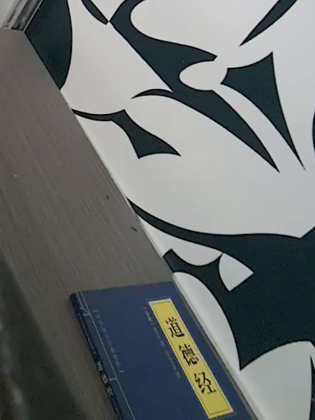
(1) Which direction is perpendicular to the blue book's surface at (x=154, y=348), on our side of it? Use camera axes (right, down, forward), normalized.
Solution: [0.56, -0.59, -0.58]
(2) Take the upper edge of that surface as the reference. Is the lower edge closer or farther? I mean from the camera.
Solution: Closer
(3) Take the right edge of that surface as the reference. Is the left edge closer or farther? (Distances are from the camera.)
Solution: Closer
